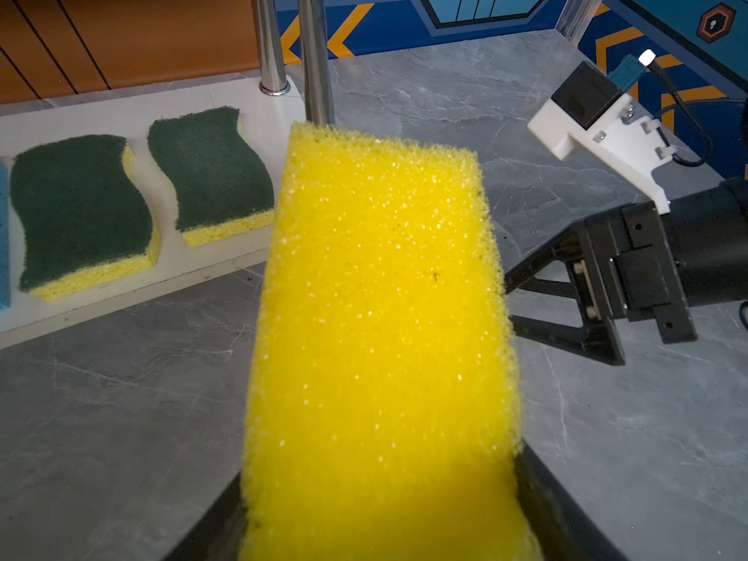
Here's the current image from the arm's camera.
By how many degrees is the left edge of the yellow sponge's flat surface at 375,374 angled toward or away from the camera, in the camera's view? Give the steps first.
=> Normal (right, down, forward): x=0.13, y=-0.42, z=-0.90
Result: 8° toward
